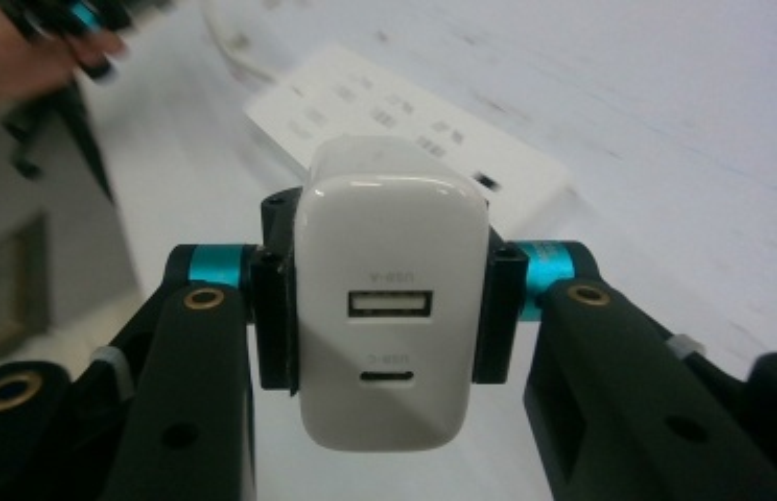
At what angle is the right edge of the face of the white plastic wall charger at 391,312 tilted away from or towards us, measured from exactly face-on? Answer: away by 6 degrees
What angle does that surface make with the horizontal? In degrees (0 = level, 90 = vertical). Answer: 55 degrees
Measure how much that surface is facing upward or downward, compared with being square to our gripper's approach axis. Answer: down by 1 degree
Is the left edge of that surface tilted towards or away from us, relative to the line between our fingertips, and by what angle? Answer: away by 1 degree
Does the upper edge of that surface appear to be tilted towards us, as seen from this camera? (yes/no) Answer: yes
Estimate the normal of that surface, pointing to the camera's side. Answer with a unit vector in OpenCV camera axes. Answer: (0.10, 0.33, -0.94)
